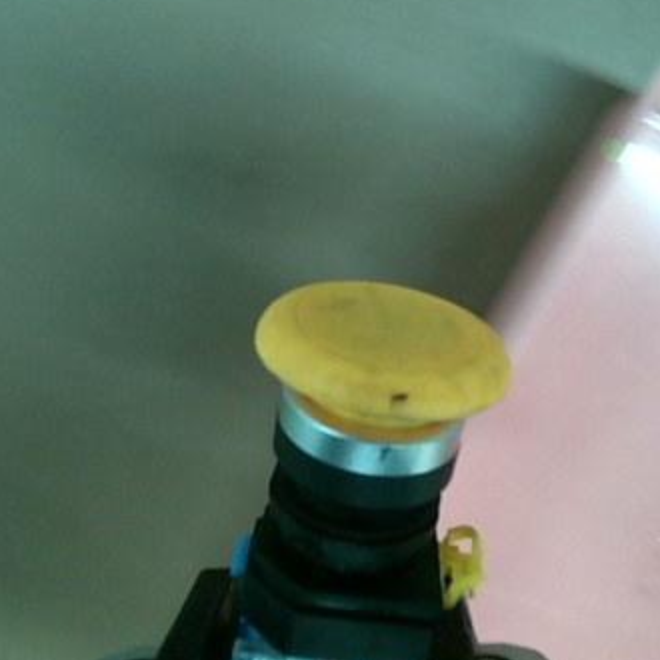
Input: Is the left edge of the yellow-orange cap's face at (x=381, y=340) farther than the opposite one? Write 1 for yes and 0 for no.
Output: 0
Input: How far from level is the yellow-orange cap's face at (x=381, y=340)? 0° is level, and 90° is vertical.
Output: 75°
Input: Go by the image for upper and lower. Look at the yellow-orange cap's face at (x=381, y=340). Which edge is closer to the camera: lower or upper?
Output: The lower edge
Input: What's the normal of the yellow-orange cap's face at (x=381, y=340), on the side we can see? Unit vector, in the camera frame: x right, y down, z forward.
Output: (0.09, -0.84, -0.53)
